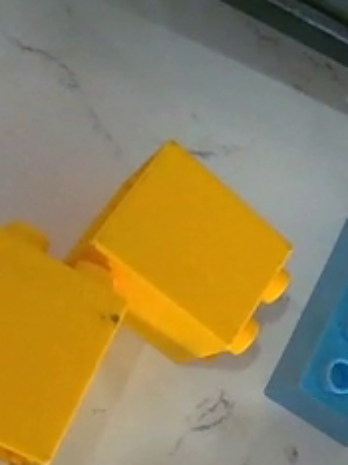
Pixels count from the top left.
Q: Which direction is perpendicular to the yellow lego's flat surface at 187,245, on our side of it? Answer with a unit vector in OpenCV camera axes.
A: x=0.37, y=-0.26, z=-0.89
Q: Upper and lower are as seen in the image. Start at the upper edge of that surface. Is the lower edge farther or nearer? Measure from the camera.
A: Nearer
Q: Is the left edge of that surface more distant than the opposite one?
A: Nope
